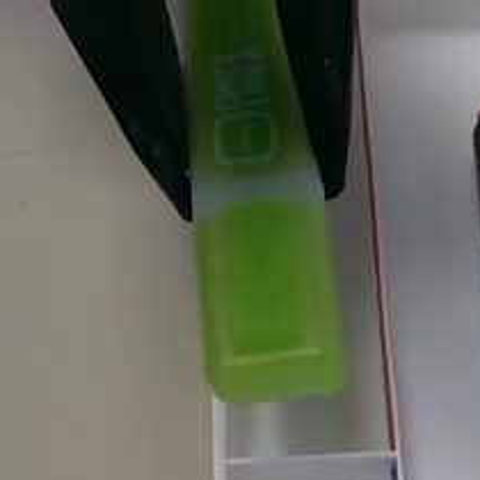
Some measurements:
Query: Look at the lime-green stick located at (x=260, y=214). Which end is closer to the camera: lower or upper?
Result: The lower end
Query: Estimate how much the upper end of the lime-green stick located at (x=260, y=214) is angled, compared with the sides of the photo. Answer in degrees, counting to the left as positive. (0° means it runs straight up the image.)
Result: 6
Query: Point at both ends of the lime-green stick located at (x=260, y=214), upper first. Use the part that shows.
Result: (x=238, y=0) and (x=280, y=400)
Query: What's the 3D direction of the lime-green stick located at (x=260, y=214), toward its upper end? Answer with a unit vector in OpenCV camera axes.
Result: x=-0.05, y=-0.82, z=0.57
